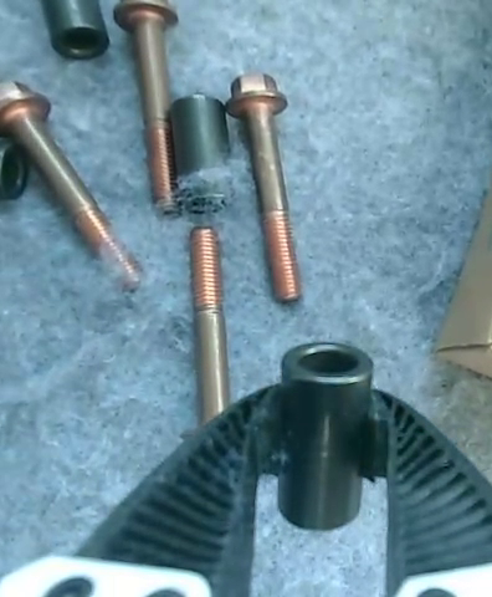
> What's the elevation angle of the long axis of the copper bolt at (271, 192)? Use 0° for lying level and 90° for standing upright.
5°
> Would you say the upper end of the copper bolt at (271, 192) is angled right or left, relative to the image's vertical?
left
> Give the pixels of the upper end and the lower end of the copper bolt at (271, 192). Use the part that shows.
(252, 73) and (289, 301)
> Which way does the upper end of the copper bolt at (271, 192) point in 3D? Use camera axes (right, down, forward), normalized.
(-0.15, -0.99, 0.07)
